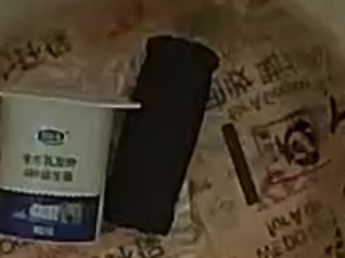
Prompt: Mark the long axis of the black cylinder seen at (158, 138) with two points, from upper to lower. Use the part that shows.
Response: (186, 36) and (130, 239)

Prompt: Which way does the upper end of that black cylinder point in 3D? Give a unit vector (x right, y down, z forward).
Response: x=0.27, y=-0.96, z=0.06

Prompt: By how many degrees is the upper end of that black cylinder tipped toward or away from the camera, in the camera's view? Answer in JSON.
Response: {"direction": "away", "degrees": 3}

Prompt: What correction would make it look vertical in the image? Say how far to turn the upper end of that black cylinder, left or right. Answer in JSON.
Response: {"turn": "left", "degrees": 15}

